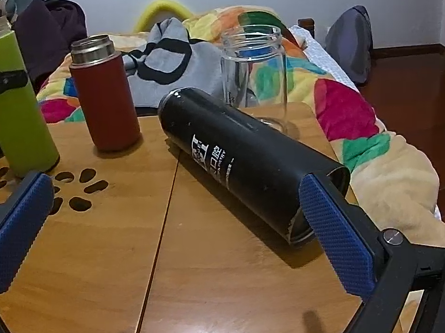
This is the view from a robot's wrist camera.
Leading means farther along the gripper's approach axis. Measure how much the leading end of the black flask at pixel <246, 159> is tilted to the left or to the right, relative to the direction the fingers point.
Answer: 25° to the left
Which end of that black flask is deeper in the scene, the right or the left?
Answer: the left end
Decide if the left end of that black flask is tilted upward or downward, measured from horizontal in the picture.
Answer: upward
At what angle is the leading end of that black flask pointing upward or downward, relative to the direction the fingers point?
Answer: 7° upward
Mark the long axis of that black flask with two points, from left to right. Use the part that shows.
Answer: <167, 92> and <324, 224>
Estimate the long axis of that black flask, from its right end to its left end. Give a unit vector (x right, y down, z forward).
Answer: (-0.55, -0.53, 0.65)
